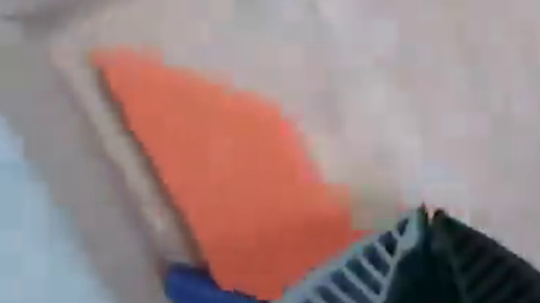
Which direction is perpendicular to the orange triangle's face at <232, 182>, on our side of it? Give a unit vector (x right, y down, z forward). x=-0.15, y=0.07, z=-0.99
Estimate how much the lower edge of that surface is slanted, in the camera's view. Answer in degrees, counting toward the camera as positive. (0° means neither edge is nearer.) -7
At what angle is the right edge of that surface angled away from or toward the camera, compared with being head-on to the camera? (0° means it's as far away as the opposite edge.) 12° toward the camera
